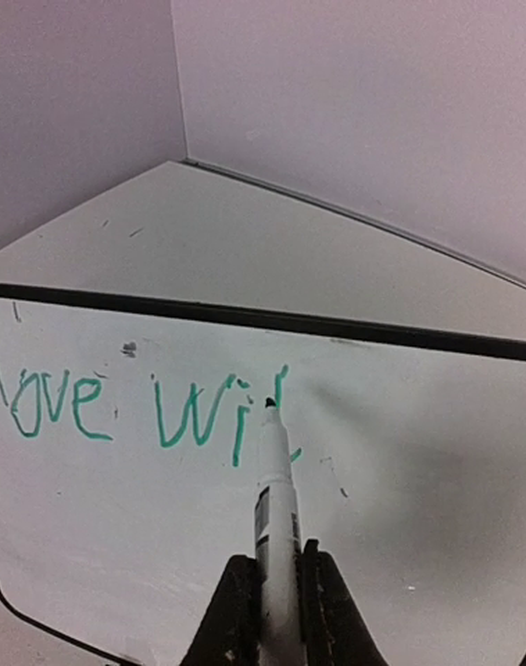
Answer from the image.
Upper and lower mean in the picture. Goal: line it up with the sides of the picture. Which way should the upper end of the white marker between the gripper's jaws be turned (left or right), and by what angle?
turn it 2 degrees right

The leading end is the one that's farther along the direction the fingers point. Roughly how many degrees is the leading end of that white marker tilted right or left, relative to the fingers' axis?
1 degree left

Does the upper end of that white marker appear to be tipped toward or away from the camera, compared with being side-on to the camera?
away

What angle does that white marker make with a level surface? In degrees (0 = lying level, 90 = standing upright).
16 degrees

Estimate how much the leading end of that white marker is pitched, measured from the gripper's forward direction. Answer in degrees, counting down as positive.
0

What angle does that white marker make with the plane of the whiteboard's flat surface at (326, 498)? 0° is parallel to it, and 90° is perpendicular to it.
69 degrees

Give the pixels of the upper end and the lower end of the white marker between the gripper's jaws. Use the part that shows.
(274, 398) and (282, 665)

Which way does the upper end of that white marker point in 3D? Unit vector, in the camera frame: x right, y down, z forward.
(0.01, -0.45, 0.89)

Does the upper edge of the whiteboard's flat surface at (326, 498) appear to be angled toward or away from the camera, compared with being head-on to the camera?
toward

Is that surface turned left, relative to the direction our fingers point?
yes

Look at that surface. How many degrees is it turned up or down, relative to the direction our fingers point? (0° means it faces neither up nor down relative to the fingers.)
15 degrees up

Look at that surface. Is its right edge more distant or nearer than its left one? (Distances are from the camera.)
nearer

